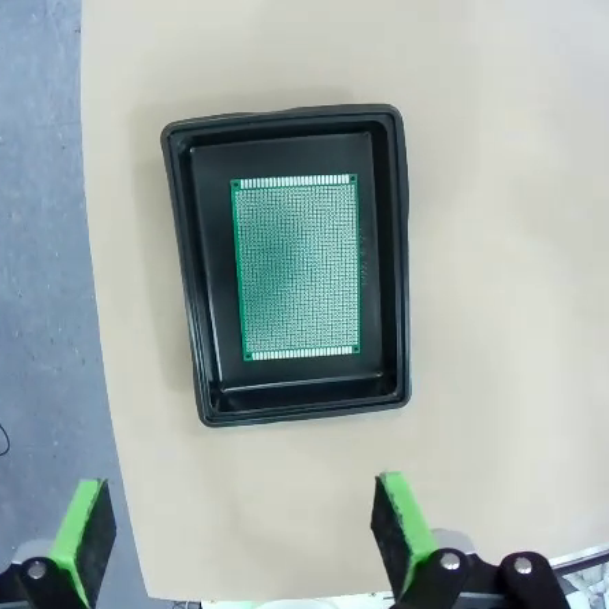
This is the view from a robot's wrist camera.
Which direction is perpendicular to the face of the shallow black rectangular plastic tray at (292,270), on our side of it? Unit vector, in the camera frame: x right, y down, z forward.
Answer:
(0.10, 0.25, -0.96)
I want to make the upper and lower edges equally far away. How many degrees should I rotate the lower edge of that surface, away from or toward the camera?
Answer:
Turn it toward the camera by 11 degrees
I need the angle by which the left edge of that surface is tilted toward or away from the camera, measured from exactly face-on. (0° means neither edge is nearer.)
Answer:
Toward the camera by 5 degrees
